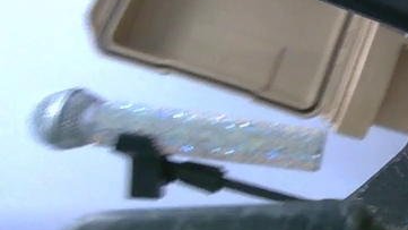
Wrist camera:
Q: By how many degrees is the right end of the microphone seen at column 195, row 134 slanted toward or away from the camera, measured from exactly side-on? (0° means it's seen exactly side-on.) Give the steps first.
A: Ends: right column 322, row 155; left column 34, row 109
Axis, left to right (right, down, forward): x=0.95, y=0.21, z=-0.24
Result: toward by 15 deg
